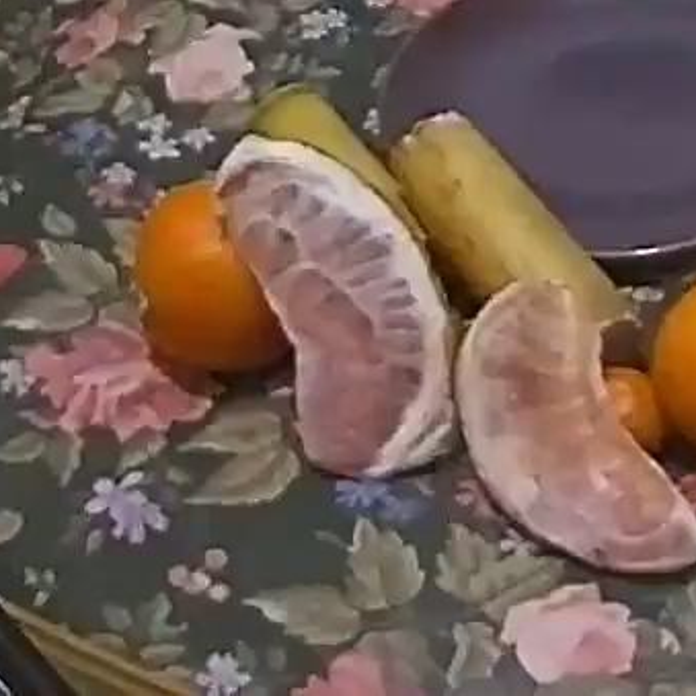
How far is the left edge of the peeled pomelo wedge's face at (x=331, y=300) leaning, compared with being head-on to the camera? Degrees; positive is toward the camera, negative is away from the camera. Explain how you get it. Normal (right, down, forward): (-0.14, 0.02, -0.99)
Result: -8
